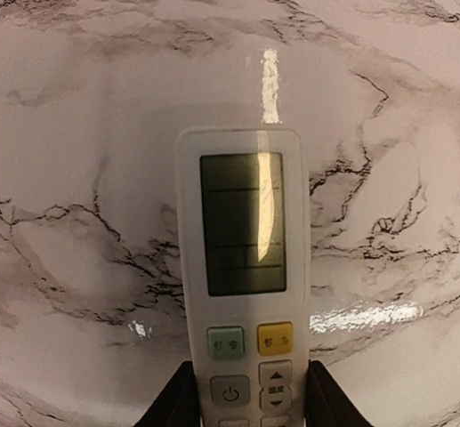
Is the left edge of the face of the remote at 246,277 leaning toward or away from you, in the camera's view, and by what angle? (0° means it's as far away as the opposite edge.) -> 3° toward me
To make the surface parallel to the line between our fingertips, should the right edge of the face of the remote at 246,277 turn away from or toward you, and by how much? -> turn it 5° toward me
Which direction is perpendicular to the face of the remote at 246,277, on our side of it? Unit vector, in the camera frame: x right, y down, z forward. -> (0.00, 0.03, -1.00)
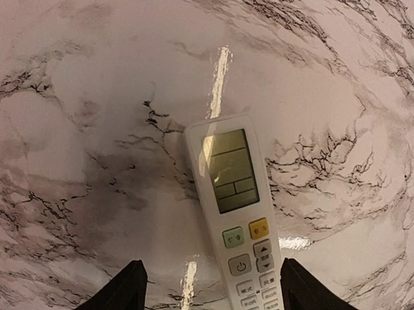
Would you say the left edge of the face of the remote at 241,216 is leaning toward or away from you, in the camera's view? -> toward me
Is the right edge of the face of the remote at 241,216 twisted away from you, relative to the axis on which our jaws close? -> yep
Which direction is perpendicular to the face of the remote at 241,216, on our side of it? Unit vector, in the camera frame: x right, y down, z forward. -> (0.15, -0.02, -0.99)
